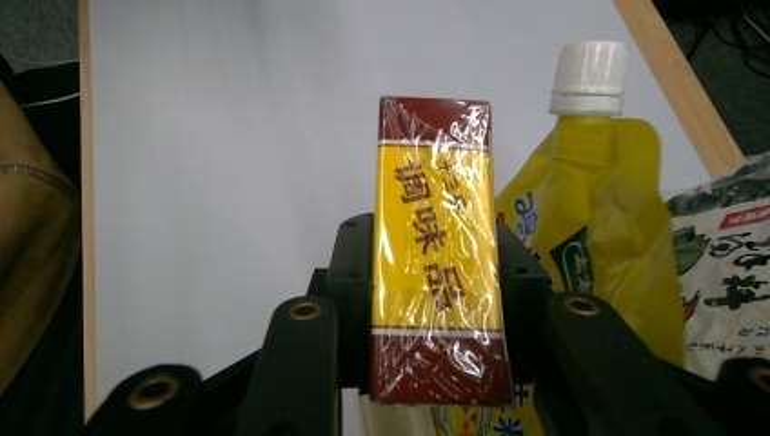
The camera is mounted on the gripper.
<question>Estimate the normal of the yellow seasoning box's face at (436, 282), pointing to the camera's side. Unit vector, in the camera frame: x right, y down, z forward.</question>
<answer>(-0.01, -0.32, -0.95)</answer>
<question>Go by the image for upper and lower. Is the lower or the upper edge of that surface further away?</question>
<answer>Upper</answer>
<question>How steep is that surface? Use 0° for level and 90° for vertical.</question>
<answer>8°</answer>
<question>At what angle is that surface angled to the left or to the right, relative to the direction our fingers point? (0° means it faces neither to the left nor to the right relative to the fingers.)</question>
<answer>2° left</answer>
